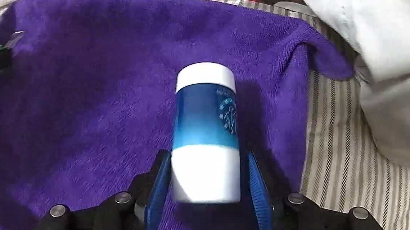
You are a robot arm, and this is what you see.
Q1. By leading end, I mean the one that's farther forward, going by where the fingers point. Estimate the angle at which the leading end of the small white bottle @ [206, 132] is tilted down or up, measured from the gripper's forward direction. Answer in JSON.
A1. {"direction": "up", "degrees": 47}

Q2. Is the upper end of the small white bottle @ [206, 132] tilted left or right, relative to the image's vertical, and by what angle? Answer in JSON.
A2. {"direction": "none", "degrees": 0}

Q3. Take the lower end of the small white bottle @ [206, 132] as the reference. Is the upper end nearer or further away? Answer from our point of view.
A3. Further away.

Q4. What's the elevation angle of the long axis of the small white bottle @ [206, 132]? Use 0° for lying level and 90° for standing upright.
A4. 2 deg.

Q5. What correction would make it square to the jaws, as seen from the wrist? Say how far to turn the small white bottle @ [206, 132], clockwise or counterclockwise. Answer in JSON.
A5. {"turn": "clockwise", "degrees": 1}

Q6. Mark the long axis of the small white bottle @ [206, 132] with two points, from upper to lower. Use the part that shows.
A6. [205, 62] and [206, 203]

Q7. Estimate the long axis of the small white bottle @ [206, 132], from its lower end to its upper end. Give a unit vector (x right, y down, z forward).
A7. [0.00, -0.91, 0.41]

